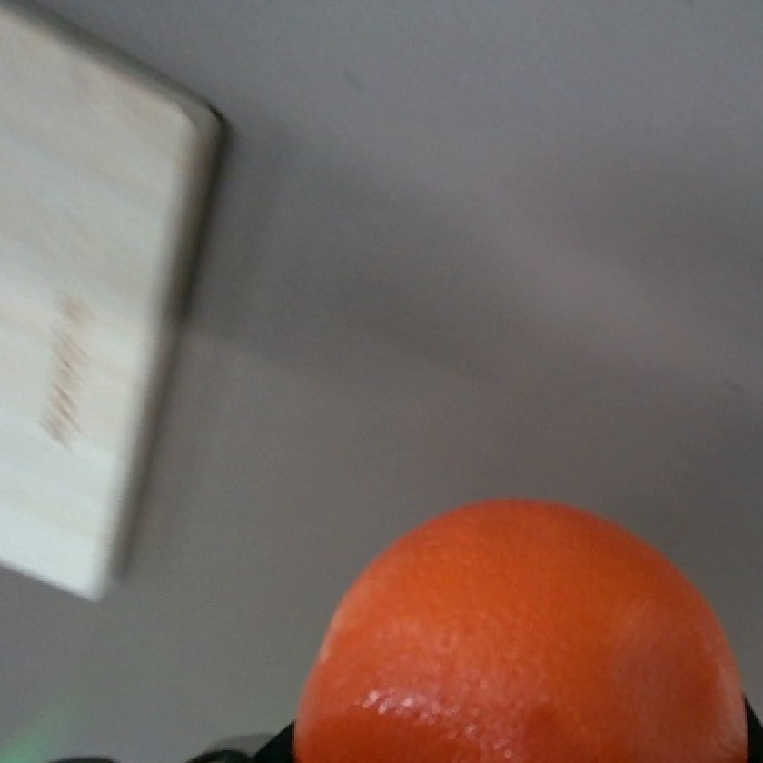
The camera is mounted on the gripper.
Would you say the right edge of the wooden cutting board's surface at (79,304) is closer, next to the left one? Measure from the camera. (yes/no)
yes
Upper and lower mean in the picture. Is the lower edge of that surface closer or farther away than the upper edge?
farther away
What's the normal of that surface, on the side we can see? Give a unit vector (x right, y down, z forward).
x=-0.31, y=0.44, z=-0.84
